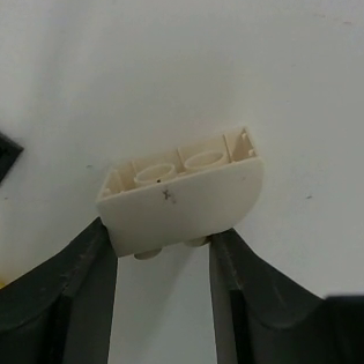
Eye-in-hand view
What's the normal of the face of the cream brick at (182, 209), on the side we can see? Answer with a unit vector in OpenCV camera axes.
(0.05, 0.49, -0.87)
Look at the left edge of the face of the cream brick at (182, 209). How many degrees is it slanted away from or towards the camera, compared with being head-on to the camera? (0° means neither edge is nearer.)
towards by 4°
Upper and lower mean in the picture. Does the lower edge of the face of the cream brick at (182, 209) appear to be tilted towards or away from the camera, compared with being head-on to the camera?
away
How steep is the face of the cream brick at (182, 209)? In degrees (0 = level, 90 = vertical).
10°
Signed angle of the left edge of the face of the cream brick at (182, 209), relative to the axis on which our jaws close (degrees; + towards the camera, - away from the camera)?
3
